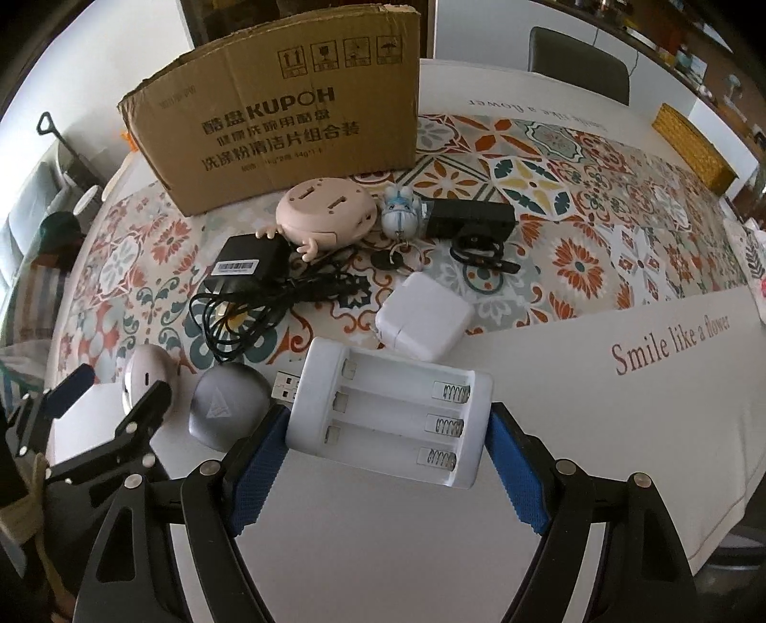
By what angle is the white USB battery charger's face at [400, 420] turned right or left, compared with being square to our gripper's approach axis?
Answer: 0°
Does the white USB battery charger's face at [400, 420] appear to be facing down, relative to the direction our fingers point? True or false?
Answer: false
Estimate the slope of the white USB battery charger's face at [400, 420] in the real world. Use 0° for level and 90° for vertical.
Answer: 4°
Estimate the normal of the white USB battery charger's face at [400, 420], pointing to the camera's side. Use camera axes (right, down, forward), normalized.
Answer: (-0.01, -0.38, -0.92)
